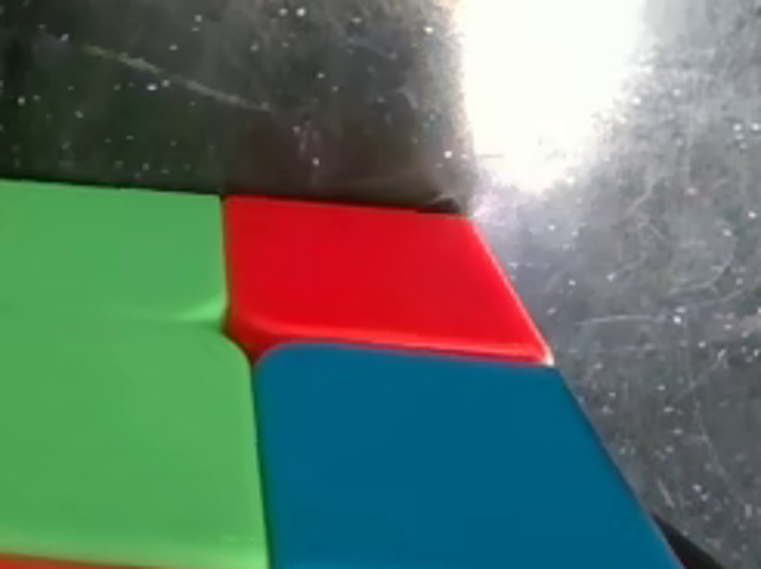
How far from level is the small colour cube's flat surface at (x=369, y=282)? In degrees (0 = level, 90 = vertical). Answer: 86 degrees.
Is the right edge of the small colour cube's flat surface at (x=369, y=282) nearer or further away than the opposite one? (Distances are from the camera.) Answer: Further away.
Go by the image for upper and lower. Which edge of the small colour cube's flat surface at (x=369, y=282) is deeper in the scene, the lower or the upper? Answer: The upper edge.
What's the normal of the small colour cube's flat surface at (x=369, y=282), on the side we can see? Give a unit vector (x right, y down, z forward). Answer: (0.17, -0.86, -0.49)
